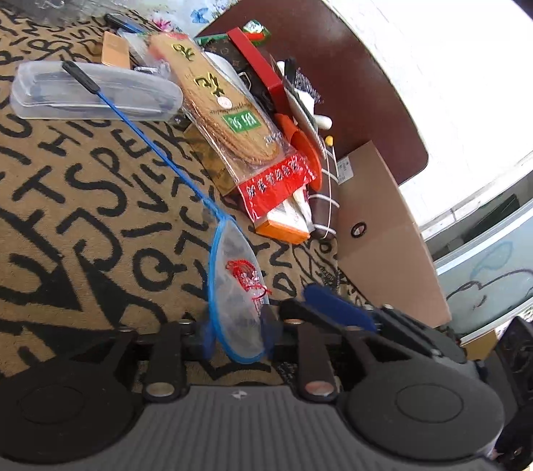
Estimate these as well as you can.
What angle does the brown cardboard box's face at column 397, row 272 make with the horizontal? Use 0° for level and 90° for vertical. 84°.
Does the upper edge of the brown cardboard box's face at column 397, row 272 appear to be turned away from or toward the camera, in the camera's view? Toward.
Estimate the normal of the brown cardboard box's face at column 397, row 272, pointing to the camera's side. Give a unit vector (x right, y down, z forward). (-0.15, 0.68, -0.72)
